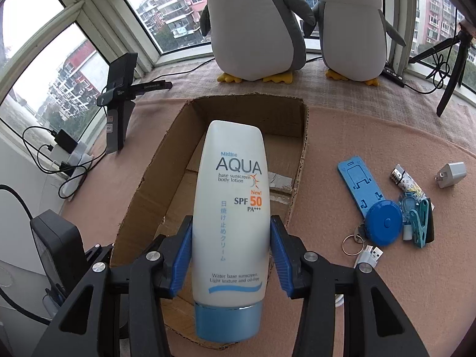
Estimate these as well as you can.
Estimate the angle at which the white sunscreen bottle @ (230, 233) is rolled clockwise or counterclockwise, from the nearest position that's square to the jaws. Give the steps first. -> Ends: upper (233, 120); lower (227, 343)
Axis, lower to upper (right, down, forward): (0.01, -0.96, 0.28)
Fingers: (-0.04, -0.29, 0.96)
Result: CW by 2°
